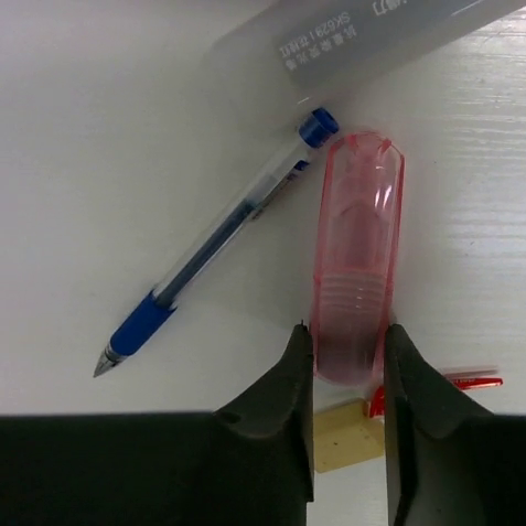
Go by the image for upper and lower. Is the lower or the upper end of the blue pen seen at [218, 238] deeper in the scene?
The lower end.
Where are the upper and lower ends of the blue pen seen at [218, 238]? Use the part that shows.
[330, 115] and [93, 376]
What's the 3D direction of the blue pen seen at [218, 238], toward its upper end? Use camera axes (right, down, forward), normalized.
[0.61, -0.62, -0.49]
